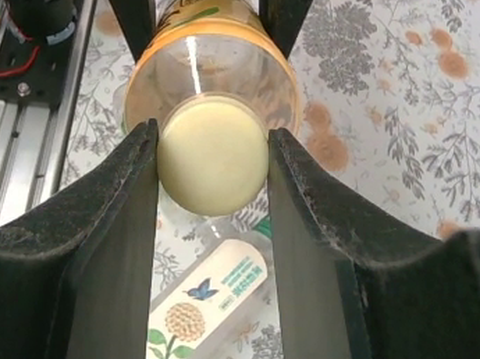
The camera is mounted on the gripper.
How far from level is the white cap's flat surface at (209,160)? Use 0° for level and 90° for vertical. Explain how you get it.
Normal (right, down, forward): (0.03, 0.37, -0.93)
Up: (0.21, -0.41, -0.89)
Result: 47 degrees.
